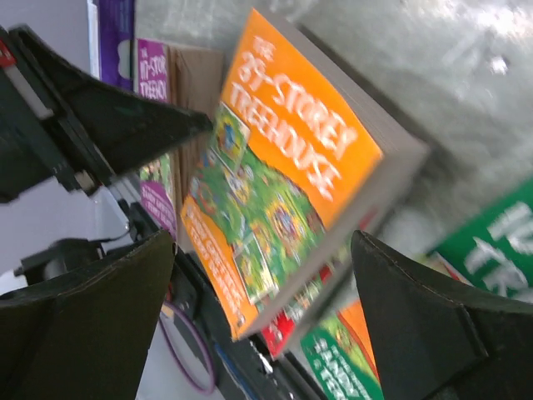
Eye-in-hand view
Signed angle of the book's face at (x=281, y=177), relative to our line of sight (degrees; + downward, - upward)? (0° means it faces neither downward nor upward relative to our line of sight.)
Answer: 7
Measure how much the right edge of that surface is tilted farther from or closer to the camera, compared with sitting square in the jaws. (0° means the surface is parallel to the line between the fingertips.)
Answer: Closer by 52 degrees
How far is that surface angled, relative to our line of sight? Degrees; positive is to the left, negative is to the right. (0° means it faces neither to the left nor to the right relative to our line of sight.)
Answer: 51
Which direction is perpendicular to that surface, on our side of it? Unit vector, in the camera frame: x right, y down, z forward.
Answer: x=-0.81, y=0.12, z=-0.58
